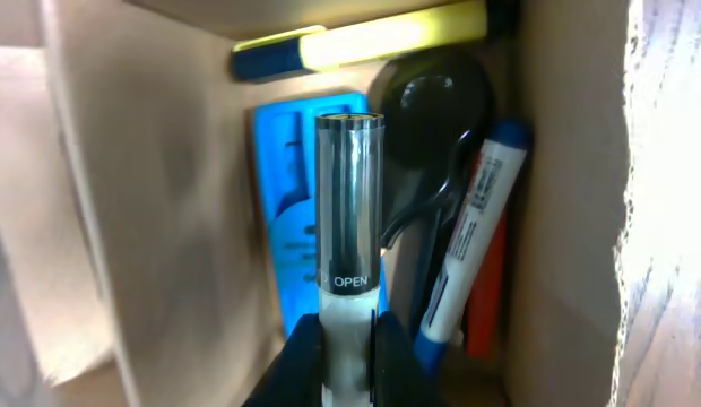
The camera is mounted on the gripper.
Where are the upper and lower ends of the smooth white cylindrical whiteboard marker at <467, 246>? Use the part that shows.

<514, 121> and <420, 369>

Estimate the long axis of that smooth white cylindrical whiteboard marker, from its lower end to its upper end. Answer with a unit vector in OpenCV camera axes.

[0.21, -0.91, -0.37]

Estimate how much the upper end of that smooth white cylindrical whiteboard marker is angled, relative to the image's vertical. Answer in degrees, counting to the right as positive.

21

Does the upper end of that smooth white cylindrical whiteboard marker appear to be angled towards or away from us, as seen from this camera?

towards

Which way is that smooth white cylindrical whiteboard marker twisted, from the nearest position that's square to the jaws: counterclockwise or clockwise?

CW

